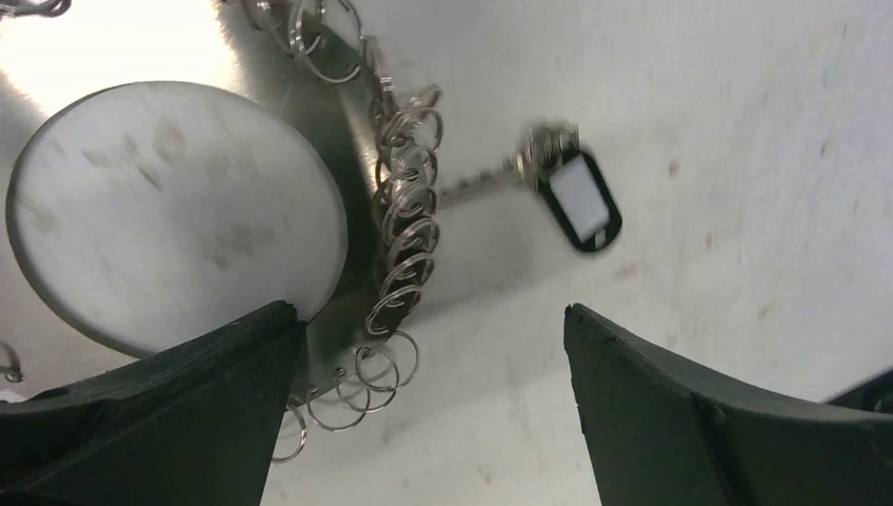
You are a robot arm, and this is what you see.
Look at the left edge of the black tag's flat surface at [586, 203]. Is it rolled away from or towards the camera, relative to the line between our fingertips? towards
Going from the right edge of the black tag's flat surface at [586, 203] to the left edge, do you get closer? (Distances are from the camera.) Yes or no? yes
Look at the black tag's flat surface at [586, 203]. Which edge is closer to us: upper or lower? upper
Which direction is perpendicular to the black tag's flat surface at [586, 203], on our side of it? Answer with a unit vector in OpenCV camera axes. x=0.23, y=0.46, z=-0.86
